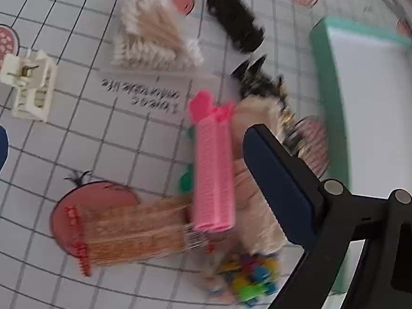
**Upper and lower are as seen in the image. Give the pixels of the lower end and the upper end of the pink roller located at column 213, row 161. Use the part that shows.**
column 211, row 233 and column 210, row 89

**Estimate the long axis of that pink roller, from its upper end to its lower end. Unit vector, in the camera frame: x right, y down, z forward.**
x=0.02, y=0.89, z=-0.45

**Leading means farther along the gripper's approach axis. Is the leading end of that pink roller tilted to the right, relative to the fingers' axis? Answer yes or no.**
Yes

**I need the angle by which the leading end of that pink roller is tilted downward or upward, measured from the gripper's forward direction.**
27 degrees upward

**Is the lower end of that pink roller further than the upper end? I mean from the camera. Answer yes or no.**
No

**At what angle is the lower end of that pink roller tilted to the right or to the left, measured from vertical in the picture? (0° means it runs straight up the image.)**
1 degree to the right

